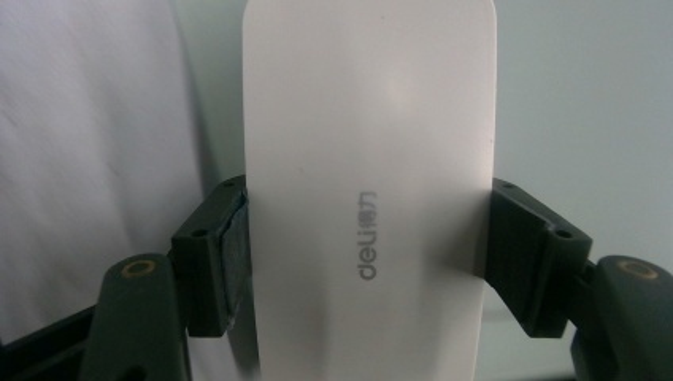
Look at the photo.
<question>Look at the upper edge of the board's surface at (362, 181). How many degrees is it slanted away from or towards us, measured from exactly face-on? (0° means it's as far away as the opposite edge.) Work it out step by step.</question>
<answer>Normal (right, down, forward): [0.01, 0.13, -0.99]
Result: 6 degrees towards</answer>
